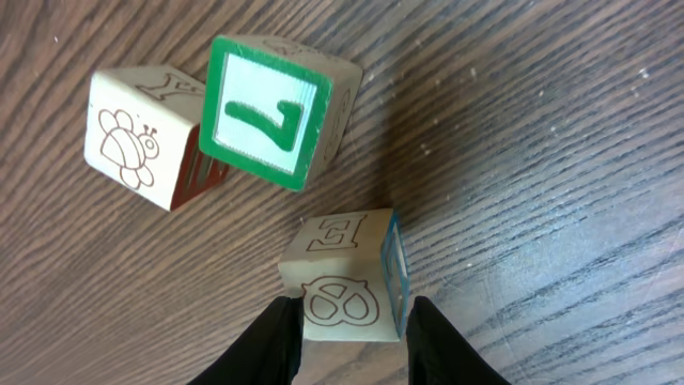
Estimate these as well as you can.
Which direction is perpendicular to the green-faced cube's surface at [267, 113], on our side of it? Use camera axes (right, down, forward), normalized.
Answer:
x=-0.26, y=0.38, z=-0.89
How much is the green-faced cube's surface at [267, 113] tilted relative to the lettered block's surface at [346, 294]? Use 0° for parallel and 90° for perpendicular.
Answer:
5°
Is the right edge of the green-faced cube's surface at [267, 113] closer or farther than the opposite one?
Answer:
Closer
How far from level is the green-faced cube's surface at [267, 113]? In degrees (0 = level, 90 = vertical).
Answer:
0°
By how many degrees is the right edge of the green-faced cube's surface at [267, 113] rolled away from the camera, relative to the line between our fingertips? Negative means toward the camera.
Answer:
-15
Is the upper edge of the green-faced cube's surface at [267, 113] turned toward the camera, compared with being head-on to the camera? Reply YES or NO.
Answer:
YES
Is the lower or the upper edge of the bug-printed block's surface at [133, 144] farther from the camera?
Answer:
Lower
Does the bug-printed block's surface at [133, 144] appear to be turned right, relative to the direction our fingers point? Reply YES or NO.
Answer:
NO
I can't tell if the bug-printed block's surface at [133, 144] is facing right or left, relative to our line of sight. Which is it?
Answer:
Left
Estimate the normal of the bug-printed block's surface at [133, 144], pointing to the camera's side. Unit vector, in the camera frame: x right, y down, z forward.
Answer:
x=-0.26, y=0.37, z=-0.89
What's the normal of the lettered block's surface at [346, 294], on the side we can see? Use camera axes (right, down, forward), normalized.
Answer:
x=-0.24, y=0.29, z=-0.92
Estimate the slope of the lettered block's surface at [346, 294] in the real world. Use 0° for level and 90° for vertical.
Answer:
6°
